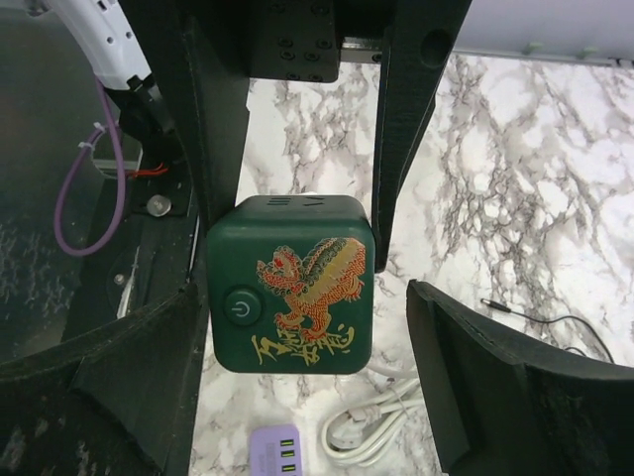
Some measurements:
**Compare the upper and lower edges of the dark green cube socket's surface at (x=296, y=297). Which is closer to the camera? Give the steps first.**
Normal (right, down, forward): x=-0.04, y=0.25, z=-0.97
Result: upper

